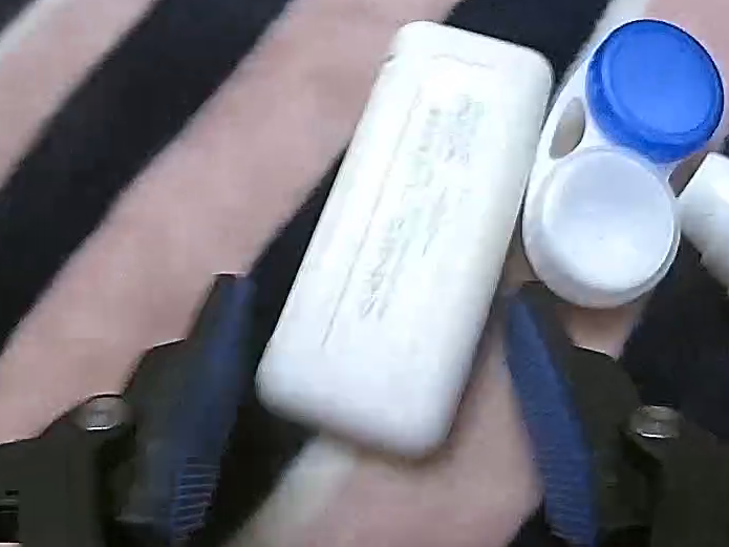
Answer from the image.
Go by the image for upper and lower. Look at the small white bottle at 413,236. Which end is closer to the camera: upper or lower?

lower

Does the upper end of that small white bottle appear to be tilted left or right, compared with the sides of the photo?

right

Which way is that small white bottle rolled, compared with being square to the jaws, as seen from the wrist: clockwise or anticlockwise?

clockwise

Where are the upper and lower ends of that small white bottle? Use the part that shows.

487,34 and 333,436

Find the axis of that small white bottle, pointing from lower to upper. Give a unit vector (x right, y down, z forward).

x=0.36, y=-0.91, z=0.22

